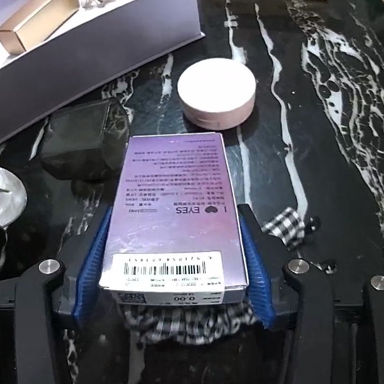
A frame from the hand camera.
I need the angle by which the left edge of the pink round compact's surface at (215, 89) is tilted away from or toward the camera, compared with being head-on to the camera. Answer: 6 degrees away from the camera
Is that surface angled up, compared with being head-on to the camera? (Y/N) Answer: Y
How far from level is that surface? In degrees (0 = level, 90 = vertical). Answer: 2 degrees
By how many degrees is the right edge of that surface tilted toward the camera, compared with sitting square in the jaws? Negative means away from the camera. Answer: 11
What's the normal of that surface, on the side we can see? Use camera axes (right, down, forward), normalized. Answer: x=-0.13, y=-0.41, z=-0.90
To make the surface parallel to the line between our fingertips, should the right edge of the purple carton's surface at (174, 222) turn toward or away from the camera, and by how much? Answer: turn it 4 degrees away from the camera
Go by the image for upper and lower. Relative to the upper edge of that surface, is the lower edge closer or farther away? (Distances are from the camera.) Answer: closer
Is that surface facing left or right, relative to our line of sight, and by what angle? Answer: 5 degrees left
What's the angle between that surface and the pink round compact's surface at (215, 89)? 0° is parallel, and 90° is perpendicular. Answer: 21 degrees
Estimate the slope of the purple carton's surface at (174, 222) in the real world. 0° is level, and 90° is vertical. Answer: 20 degrees
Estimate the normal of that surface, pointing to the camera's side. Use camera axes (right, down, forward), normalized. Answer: x=-0.02, y=-0.70, z=-0.72
